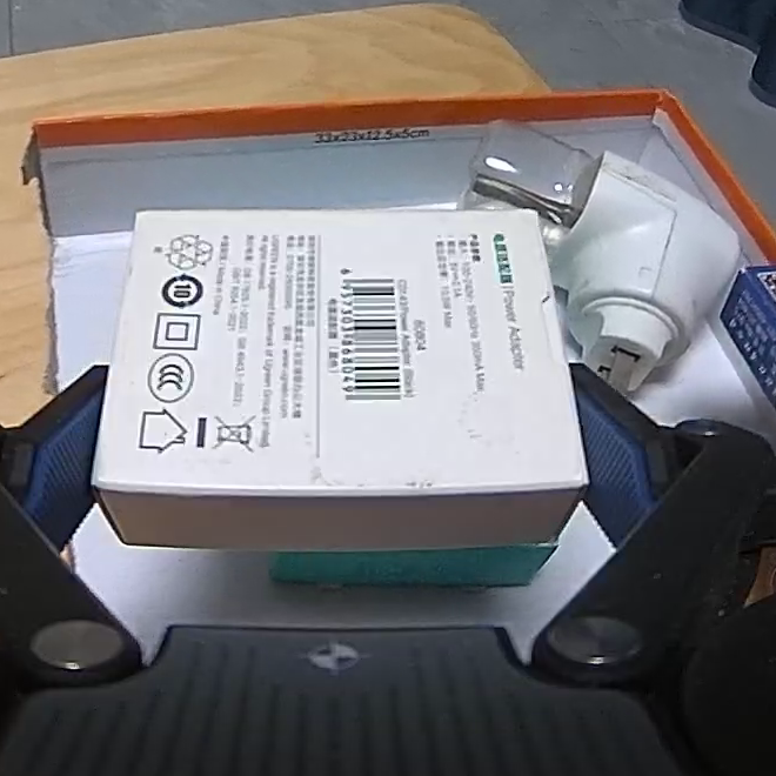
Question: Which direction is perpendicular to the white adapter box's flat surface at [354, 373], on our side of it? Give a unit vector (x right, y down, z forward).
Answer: (0.04, -0.50, -0.86)

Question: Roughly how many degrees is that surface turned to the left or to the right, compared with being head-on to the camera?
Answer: 1° right.

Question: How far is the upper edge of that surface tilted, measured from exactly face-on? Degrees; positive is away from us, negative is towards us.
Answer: 31

